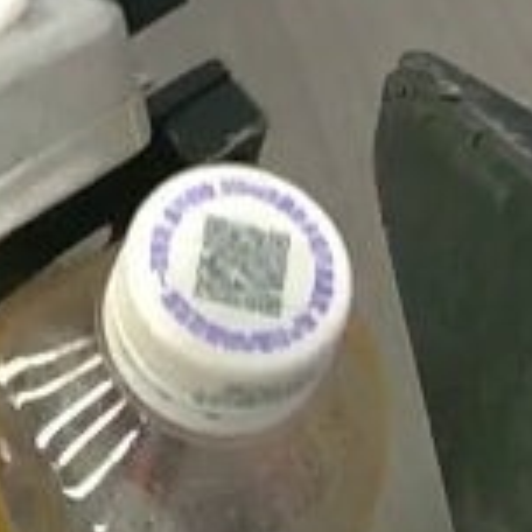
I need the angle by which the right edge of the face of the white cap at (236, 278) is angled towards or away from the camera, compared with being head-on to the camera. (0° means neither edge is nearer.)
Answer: 9 degrees away
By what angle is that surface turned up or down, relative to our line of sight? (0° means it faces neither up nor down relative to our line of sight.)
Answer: 22 degrees up
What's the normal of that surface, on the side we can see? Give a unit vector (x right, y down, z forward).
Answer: (0.17, -0.38, -0.91)
